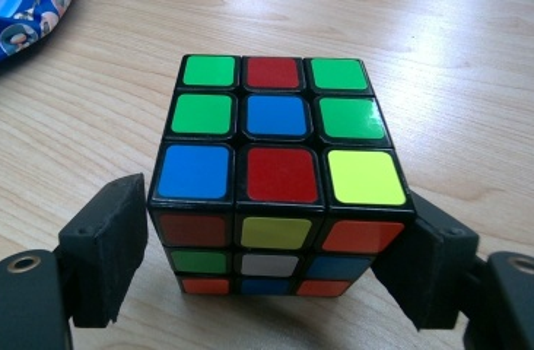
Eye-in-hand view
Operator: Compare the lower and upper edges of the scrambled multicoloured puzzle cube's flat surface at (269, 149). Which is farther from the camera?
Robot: Upper.
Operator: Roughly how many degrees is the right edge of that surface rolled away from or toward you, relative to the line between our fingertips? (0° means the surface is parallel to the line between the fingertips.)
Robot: 0°.
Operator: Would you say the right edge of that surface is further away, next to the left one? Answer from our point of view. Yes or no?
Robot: Yes.
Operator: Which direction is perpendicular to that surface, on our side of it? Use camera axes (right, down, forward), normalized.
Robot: [0.11, -0.60, -0.80]
